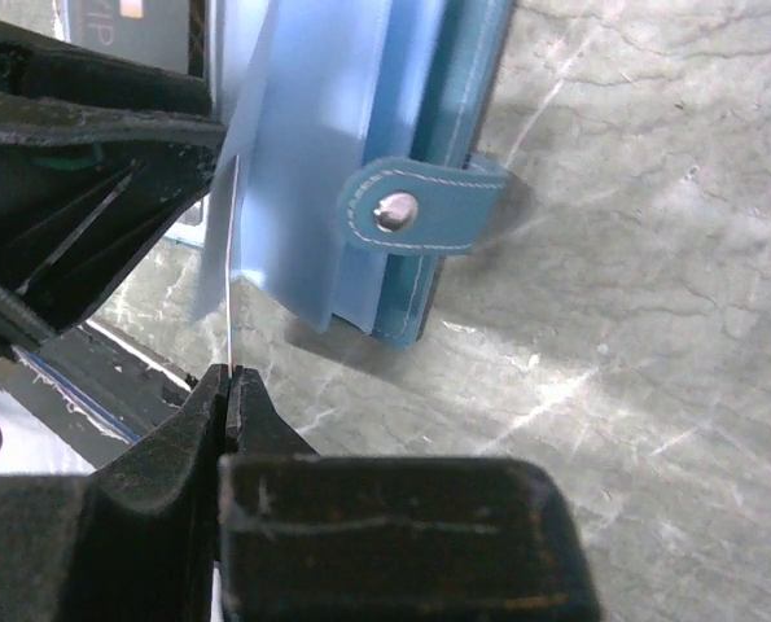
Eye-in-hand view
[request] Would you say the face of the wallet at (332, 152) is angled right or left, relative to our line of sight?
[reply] left
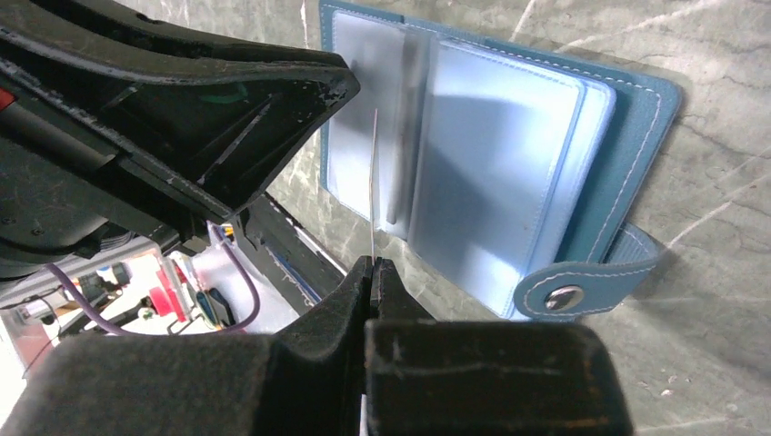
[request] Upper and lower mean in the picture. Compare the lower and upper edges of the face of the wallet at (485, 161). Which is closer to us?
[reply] upper
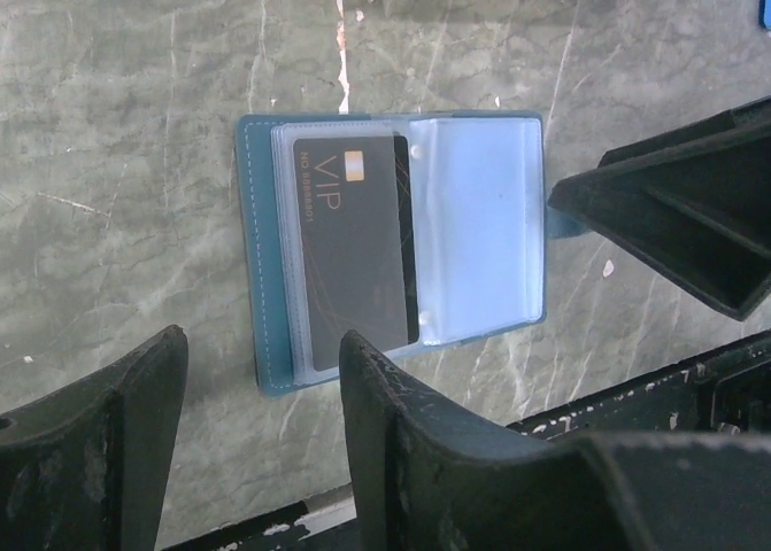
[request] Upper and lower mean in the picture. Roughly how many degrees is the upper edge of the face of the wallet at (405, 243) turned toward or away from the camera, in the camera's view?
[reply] 2° toward
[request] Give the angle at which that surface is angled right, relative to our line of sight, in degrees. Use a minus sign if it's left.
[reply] 40
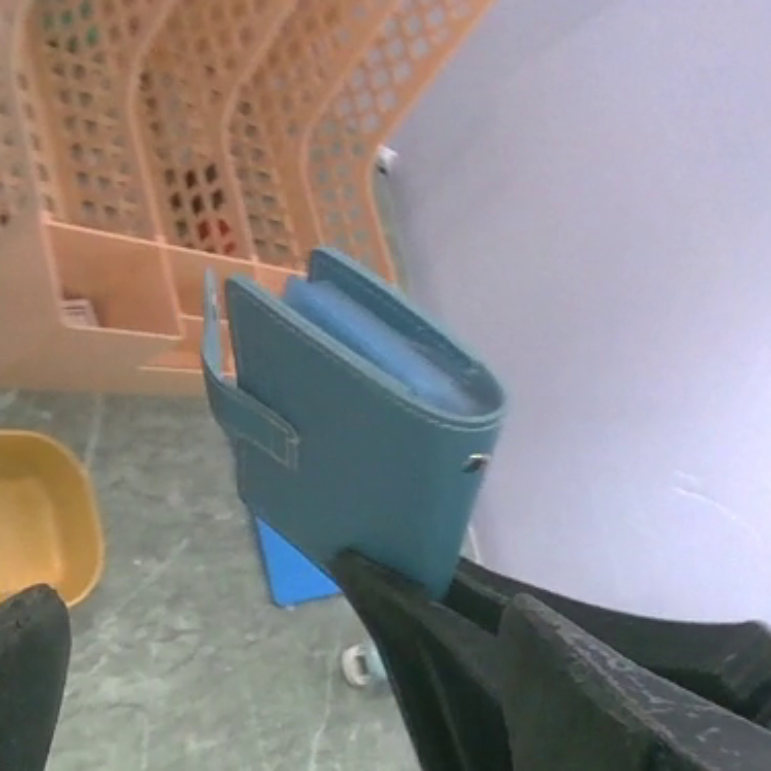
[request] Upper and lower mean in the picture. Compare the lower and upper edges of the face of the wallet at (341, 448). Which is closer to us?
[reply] upper
